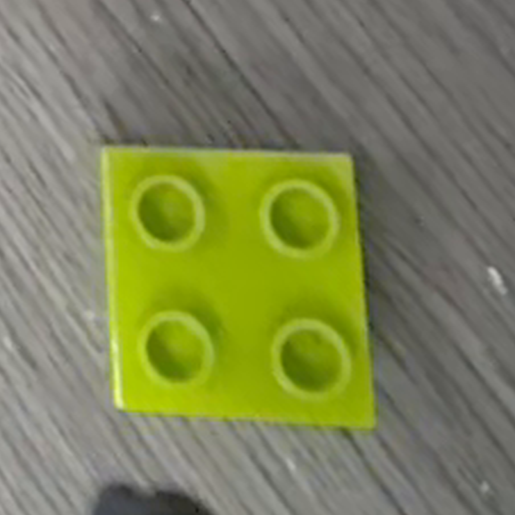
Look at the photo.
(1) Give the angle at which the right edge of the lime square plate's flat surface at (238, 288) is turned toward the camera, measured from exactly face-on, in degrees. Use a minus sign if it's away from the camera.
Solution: -5
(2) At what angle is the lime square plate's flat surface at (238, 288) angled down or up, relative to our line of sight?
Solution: down by 2°
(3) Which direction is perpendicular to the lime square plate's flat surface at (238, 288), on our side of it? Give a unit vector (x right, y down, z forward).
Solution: (0.10, 0.02, -0.99)
